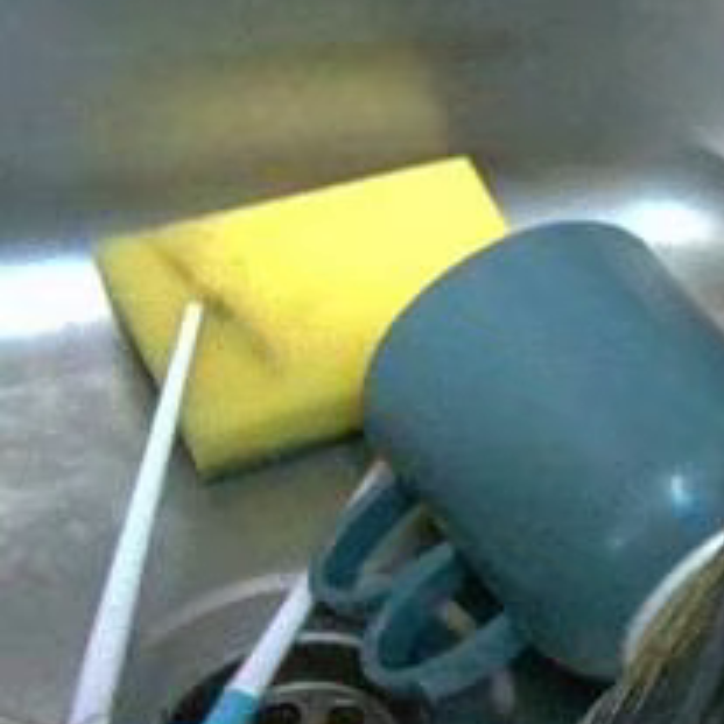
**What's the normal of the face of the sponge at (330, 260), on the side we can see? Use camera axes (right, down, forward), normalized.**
x=-0.06, y=-0.60, z=-0.80

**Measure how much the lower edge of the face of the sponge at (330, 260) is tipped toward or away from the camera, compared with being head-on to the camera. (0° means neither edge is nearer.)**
Toward the camera by 41 deg.

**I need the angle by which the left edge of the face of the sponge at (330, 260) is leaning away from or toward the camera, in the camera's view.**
Away from the camera by 5 deg.

